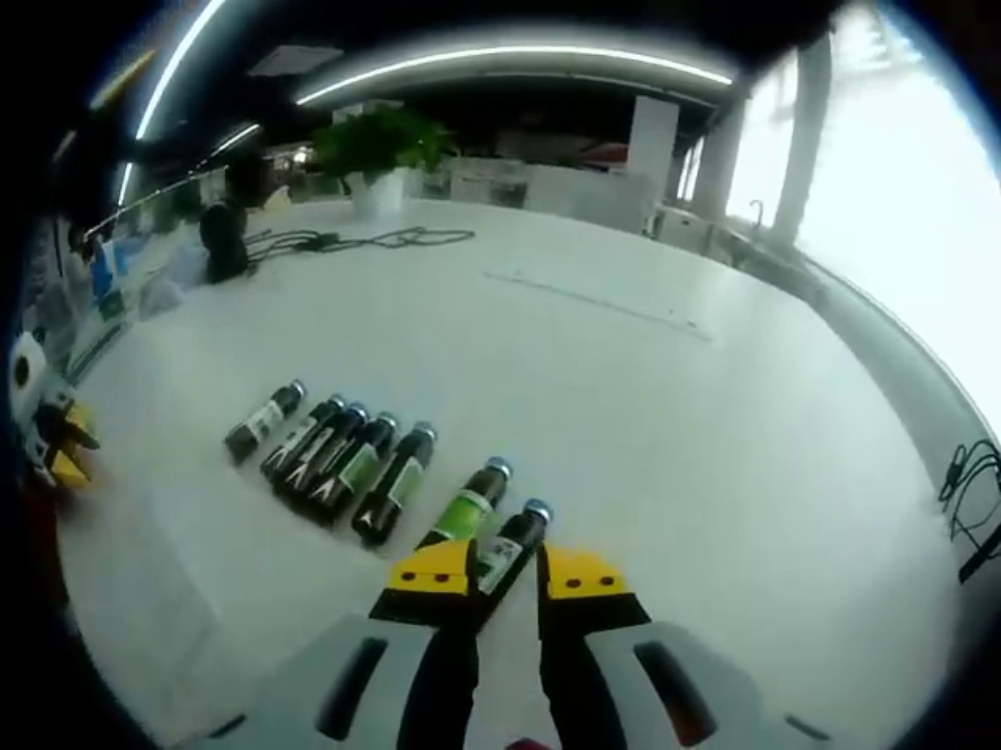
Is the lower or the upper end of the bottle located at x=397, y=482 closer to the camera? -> Lower
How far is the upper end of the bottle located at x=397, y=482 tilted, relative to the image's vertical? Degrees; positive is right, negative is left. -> 31
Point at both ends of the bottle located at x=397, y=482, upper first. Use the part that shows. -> x=431, y=425 and x=363, y=540
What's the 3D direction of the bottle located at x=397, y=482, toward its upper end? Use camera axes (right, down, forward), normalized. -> [0.29, -0.58, 0.76]
